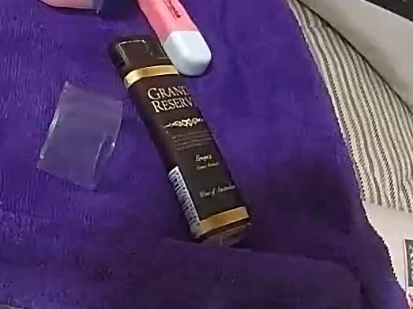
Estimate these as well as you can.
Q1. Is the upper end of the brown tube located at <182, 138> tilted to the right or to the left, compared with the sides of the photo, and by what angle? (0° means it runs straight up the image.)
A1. 26 deg to the left

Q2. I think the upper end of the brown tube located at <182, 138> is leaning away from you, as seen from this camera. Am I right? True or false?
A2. True

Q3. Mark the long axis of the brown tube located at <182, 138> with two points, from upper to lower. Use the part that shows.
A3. <126, 35> and <228, 246>

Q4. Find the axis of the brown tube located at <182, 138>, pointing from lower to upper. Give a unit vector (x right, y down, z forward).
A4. x=-0.45, y=-0.85, z=0.29

